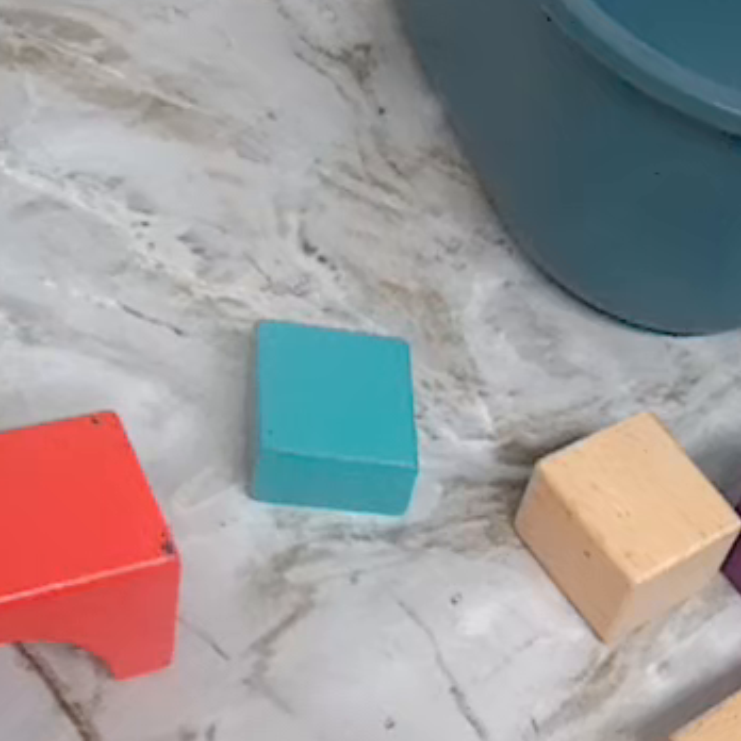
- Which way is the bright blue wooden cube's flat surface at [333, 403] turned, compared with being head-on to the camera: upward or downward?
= Up.
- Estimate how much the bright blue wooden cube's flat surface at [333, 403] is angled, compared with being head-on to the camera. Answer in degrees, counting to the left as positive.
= -13
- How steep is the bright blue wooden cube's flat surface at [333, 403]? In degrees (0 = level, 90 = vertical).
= 1 deg.
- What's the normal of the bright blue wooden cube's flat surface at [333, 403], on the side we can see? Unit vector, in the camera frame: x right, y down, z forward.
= x=0.19, y=-0.67, z=-0.72
